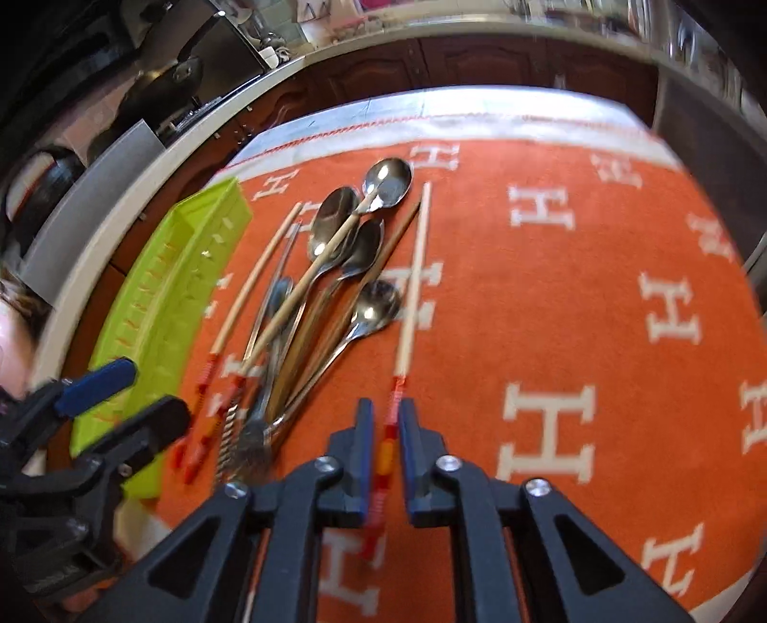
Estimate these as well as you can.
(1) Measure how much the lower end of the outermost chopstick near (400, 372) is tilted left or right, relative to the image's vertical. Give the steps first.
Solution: Ends: lower (366, 559); upper (428, 182)
Result: 9° left.
